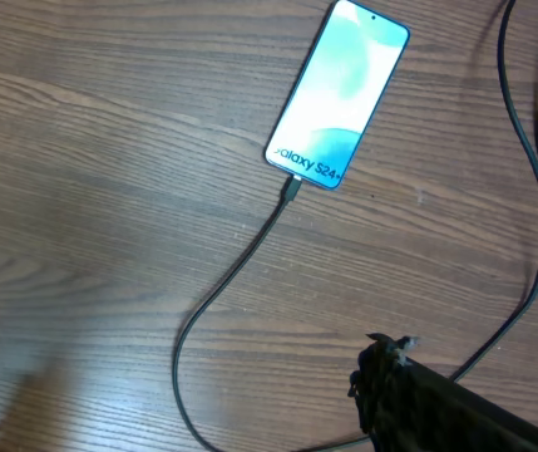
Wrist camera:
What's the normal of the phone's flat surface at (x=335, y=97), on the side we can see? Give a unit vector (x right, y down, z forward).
x=0.31, y=0.10, z=-0.94
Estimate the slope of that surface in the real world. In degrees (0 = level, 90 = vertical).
1°.
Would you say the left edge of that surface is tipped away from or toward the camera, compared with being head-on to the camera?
Toward the camera.
